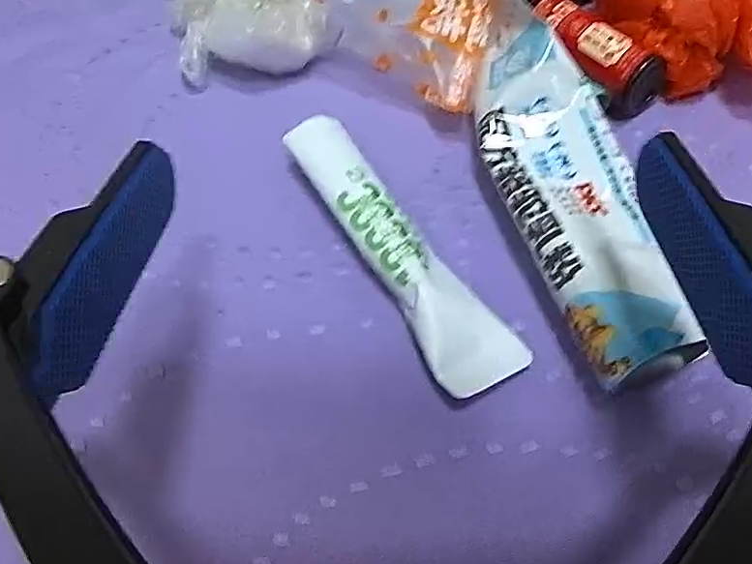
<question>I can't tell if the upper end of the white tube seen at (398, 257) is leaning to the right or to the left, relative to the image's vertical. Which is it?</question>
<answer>Left</answer>
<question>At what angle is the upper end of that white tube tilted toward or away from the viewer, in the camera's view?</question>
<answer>Away by 24 degrees</answer>
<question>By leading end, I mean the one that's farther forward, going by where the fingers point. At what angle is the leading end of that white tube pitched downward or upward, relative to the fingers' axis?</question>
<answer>Up by 22 degrees</answer>
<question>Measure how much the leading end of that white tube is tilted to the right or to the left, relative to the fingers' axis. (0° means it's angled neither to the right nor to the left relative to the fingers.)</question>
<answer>Left by 34 degrees</answer>
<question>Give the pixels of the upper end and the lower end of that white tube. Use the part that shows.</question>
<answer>(303, 120) and (499, 387)</answer>
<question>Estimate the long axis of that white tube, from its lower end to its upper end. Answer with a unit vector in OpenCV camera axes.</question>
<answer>[-0.51, -0.78, 0.36]</answer>
